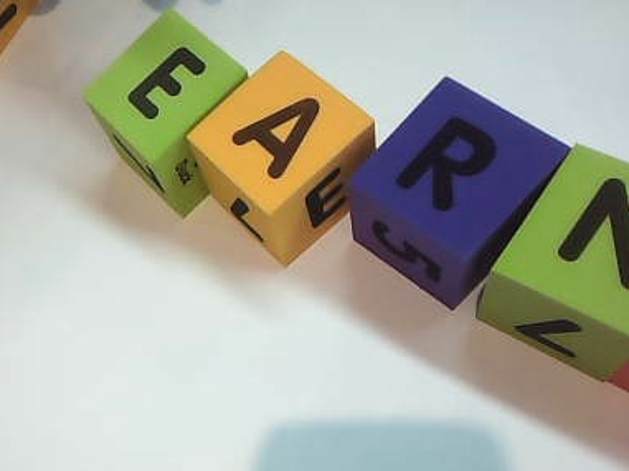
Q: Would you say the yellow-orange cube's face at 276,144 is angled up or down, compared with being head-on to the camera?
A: Up
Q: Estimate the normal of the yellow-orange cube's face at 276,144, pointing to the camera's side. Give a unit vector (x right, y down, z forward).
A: (-0.11, -0.39, -0.91)
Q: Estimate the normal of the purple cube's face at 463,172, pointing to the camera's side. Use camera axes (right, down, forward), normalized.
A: (-0.11, -0.39, -0.91)
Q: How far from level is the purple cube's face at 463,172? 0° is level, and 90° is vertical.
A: 1°
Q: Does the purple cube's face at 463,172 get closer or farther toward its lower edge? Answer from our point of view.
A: Closer
